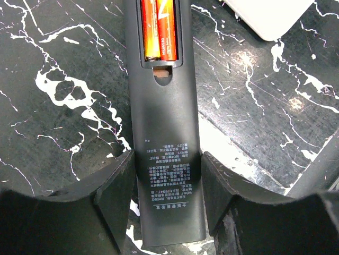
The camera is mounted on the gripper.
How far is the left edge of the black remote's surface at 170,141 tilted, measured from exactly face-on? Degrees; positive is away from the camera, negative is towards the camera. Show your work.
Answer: Normal (right, down, forward): (0.07, 0.03, -1.00)
Result: -4
